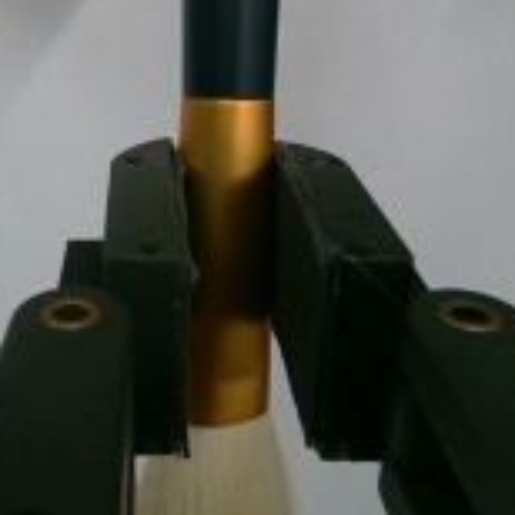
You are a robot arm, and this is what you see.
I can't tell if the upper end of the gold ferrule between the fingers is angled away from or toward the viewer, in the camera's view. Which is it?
Toward the viewer.
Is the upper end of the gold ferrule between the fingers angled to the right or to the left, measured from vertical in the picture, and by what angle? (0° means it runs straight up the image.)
1 degree to the right.
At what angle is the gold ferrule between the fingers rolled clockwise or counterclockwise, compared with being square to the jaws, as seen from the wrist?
0 degrees.
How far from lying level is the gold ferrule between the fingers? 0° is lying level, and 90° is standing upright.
38 degrees.
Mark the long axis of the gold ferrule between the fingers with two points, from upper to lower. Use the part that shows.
235,98 and 228,426
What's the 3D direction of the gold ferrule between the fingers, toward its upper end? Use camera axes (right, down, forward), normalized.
x=0.04, y=-0.94, z=-0.33
